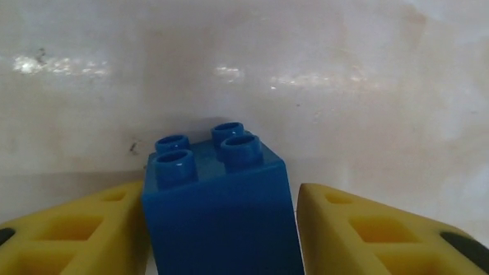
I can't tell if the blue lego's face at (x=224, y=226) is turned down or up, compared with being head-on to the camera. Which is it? down
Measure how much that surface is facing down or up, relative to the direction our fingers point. up by 21 degrees
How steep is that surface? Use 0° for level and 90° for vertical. 4 degrees
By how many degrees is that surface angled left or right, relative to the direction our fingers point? right by 7 degrees
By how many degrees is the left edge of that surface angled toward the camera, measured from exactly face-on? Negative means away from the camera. 7
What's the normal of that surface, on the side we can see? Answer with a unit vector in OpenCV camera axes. (0.17, 0.25, -0.95)
